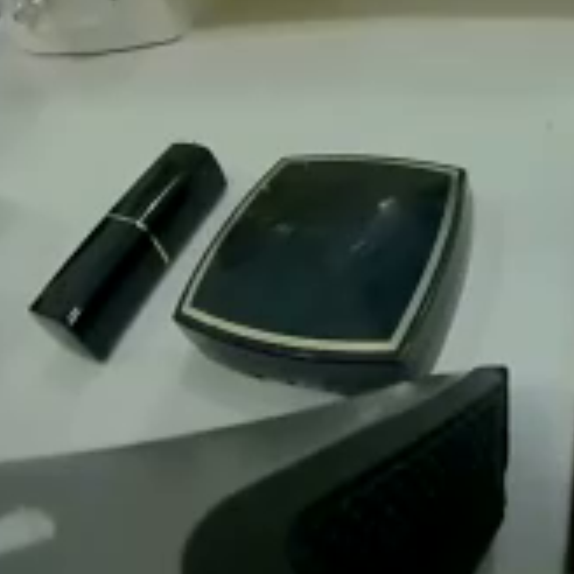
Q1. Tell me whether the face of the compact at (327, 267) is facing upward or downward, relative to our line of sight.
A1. upward

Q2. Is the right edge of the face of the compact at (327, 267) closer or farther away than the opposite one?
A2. closer

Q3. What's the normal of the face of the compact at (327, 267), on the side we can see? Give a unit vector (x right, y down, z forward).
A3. x=-0.37, y=-0.58, z=-0.72

